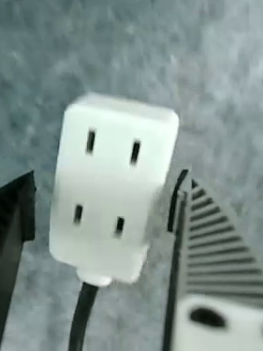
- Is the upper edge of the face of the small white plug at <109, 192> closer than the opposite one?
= Yes.
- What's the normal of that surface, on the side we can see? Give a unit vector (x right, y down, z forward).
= (-0.05, 0.37, -0.93)
